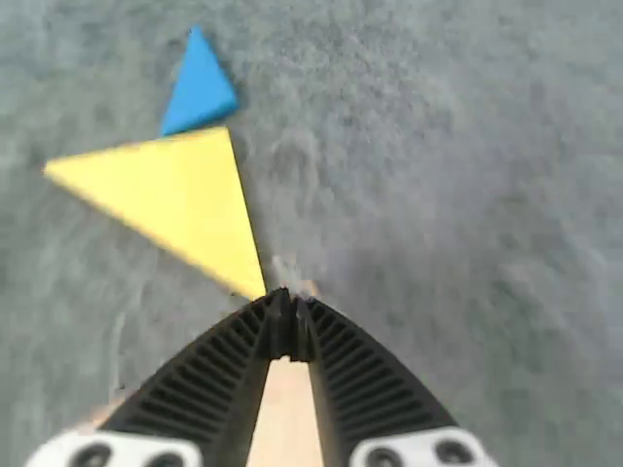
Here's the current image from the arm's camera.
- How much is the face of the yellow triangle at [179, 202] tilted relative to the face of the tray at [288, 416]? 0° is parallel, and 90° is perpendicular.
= 2 deg
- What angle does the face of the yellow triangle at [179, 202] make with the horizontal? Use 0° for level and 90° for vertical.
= 2 deg
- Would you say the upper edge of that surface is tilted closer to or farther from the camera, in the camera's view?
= Farther from the camera
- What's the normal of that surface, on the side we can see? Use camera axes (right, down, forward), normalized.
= (0.11, -0.07, -0.99)
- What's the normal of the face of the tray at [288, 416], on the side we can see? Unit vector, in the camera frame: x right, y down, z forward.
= (0.09, -0.05, -1.00)
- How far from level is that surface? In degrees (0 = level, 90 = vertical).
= 3 deg
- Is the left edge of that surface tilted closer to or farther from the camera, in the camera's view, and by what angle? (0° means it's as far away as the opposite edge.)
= Closer to the camera by 2 deg
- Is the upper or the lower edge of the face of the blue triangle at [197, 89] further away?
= The upper edge
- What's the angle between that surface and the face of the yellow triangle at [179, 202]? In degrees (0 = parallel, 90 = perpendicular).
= 4 deg
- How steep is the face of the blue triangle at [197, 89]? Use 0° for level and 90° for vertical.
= 2 deg
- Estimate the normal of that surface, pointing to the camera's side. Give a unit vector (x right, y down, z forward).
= (0.10, -0.14, -0.98)
